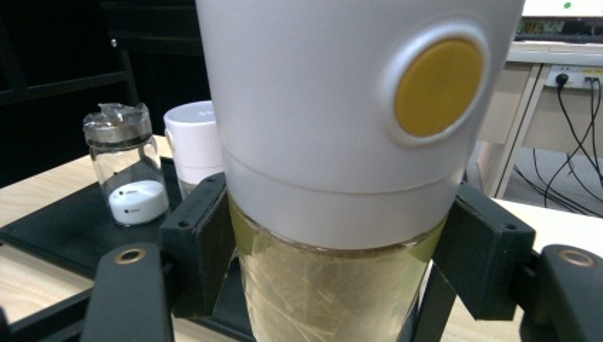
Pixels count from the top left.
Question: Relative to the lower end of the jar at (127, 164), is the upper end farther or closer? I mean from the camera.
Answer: Closer

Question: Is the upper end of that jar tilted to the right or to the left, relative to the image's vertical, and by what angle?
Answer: 15 degrees to the left

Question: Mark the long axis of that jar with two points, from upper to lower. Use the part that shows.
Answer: (111, 103) and (143, 222)

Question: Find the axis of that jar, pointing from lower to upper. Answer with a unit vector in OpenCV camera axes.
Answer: (-0.01, -0.91, -0.42)

